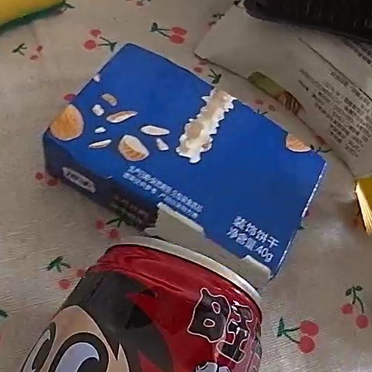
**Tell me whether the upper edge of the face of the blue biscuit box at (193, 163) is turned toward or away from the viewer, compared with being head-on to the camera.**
away from the viewer

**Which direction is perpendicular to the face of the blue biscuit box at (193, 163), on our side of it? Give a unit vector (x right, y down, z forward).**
(0.24, -0.48, -0.85)

